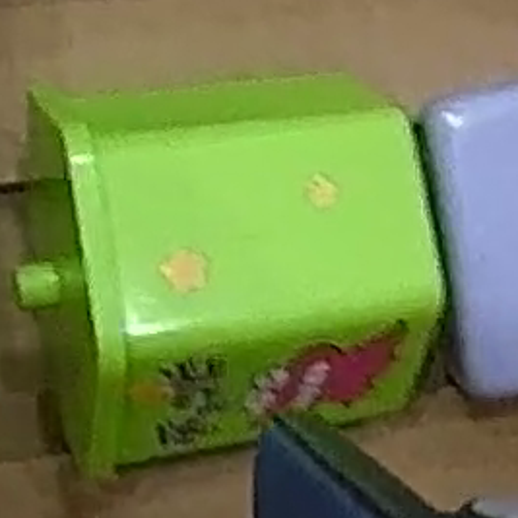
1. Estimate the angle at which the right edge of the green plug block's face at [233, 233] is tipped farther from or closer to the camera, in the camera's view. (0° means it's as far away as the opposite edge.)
13 deg farther from the camera
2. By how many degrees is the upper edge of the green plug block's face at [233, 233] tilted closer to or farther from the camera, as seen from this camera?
13 deg farther from the camera
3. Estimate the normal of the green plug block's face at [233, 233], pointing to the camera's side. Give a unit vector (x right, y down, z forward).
x=0.23, y=-0.21, z=-0.95
